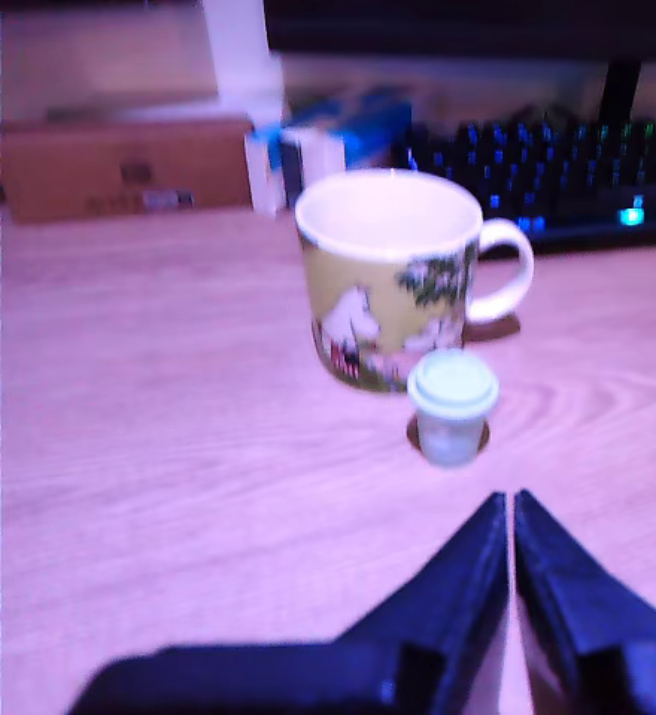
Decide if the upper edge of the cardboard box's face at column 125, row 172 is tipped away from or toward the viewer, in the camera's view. Toward
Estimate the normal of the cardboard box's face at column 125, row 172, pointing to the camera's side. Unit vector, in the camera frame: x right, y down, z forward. x=0.18, y=0.58, z=-0.80
